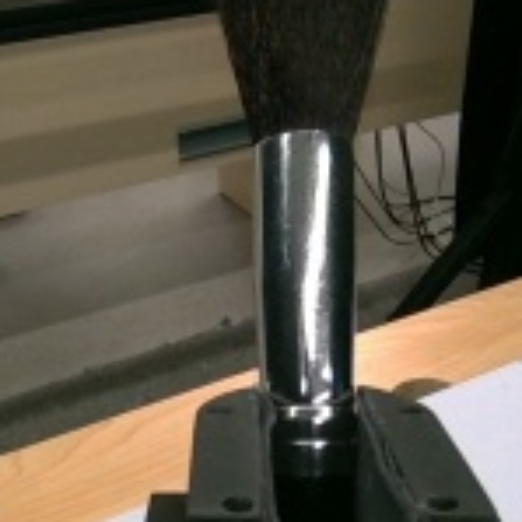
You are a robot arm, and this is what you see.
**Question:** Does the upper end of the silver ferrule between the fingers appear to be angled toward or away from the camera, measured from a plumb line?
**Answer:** Away from the camera.

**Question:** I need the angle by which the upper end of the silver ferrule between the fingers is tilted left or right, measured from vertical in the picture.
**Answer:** 1 degree left.

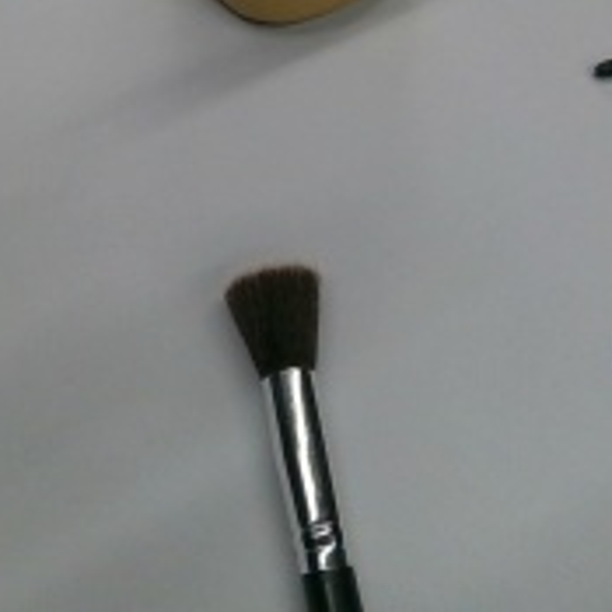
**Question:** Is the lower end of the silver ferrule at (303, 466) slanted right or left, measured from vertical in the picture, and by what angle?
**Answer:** 11 degrees right.

